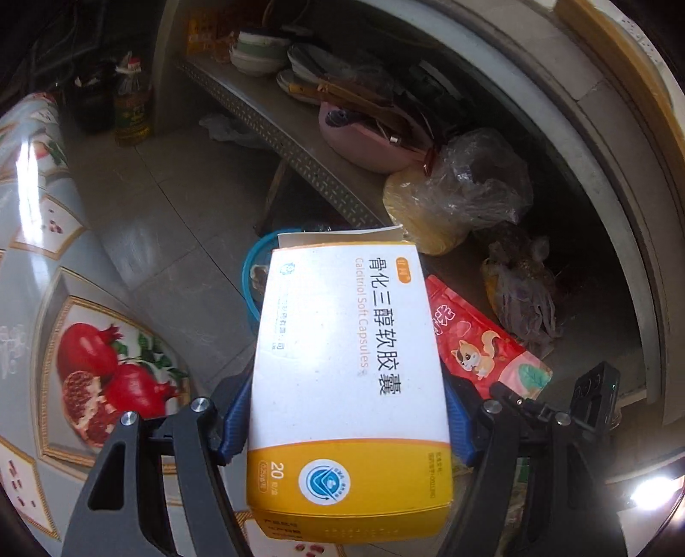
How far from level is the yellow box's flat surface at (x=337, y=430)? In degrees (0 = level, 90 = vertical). 31 deg
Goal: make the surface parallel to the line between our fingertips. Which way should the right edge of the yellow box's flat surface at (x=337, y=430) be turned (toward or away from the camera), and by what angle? turn it 3 deg away from the camera
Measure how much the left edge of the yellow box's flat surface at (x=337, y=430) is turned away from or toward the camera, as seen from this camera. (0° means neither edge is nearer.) 3 deg away
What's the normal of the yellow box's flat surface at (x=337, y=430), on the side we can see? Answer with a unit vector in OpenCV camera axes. (-0.03, -0.63, -0.77)
